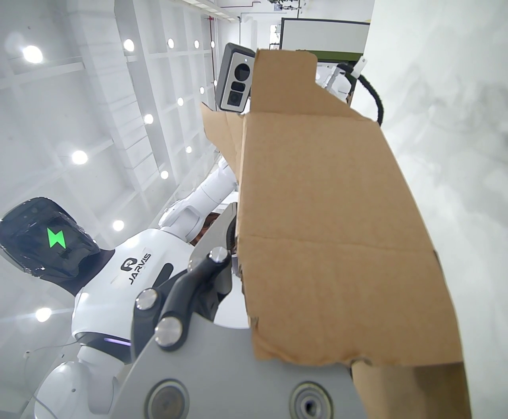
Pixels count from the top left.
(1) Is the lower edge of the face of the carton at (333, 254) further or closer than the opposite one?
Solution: closer
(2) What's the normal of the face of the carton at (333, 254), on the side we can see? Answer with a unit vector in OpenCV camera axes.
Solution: [0.04, -0.51, -0.86]
